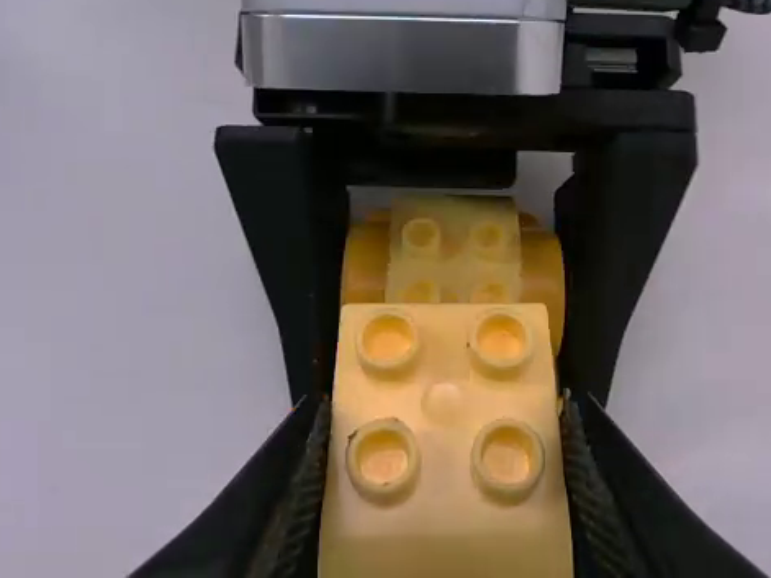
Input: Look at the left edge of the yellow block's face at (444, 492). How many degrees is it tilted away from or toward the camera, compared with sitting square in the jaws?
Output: Toward the camera by 2 degrees
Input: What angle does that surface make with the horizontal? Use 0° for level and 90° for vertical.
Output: 5 degrees
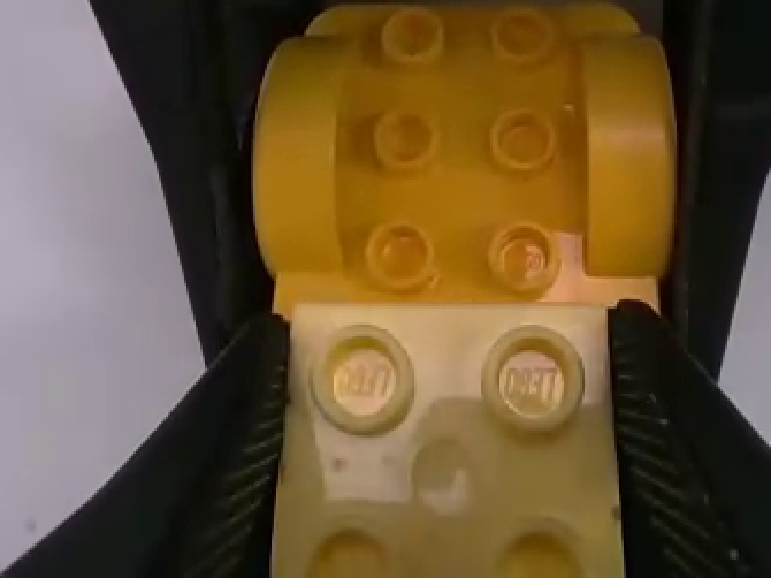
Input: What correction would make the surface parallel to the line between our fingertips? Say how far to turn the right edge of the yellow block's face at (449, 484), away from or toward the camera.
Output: Turn it away from the camera by 4 degrees
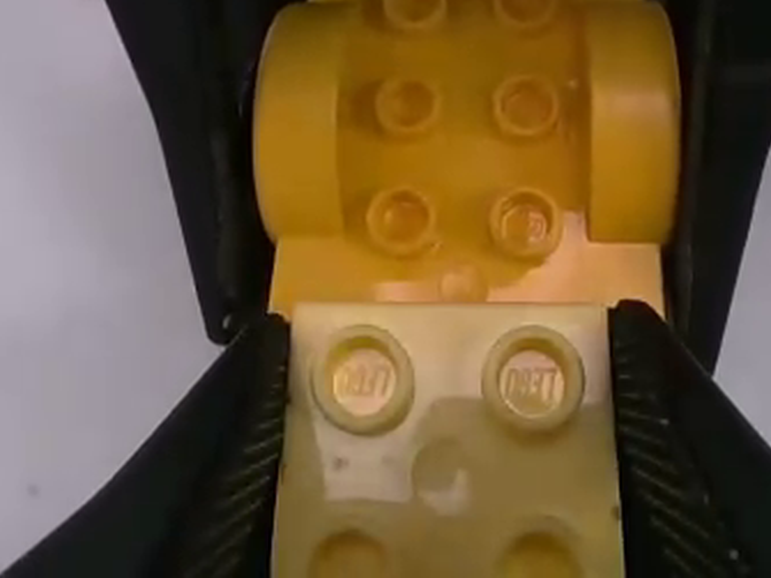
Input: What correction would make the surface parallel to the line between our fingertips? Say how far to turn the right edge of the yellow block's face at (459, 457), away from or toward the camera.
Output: Turn it away from the camera by 4 degrees
